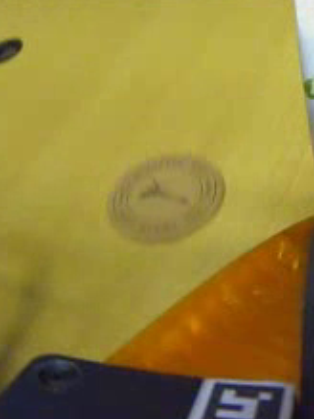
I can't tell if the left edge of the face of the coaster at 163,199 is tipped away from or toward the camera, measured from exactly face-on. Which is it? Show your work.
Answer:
Normal (right, down, forward): x=-0.38, y=-0.59, z=-0.71
Result: Away.
